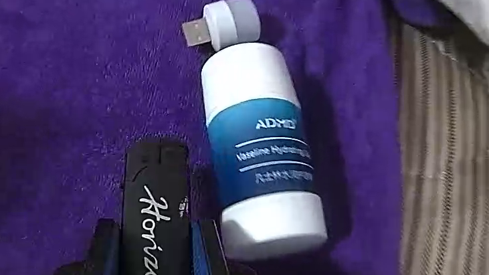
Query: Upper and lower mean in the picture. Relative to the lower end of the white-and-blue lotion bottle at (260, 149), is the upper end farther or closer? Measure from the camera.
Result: farther
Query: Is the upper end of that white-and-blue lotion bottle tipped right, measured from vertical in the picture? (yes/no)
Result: no
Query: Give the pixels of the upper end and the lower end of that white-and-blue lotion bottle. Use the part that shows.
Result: (239, 42) and (276, 257)
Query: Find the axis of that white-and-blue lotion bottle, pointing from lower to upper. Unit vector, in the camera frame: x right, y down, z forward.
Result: (-0.15, -0.89, 0.43)
